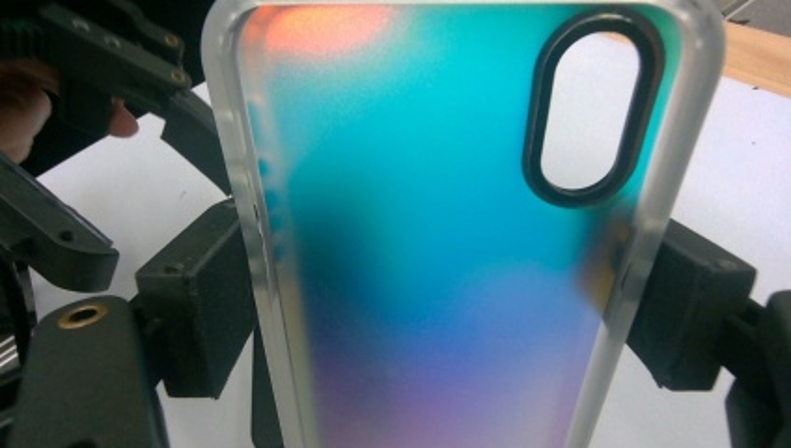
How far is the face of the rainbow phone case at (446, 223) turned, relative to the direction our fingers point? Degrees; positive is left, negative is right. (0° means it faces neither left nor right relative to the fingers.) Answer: 3
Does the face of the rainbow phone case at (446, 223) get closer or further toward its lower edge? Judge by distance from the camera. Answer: further
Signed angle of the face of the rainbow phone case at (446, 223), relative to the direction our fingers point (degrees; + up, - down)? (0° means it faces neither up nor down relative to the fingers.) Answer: -8
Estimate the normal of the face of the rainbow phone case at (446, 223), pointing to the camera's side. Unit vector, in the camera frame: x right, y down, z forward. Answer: [-0.05, 0.44, -0.90]
